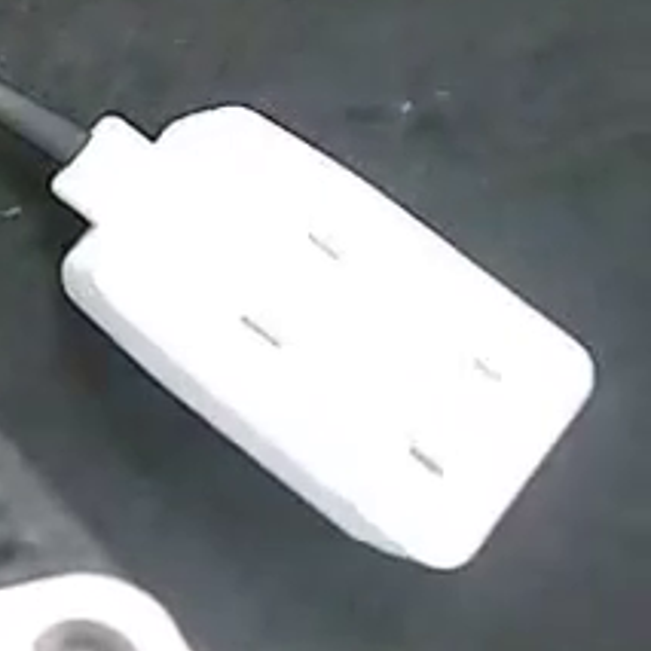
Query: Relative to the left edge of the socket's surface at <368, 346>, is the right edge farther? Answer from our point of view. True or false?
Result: True.
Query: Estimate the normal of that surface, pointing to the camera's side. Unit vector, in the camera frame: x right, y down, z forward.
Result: [0.38, -0.02, -0.92]
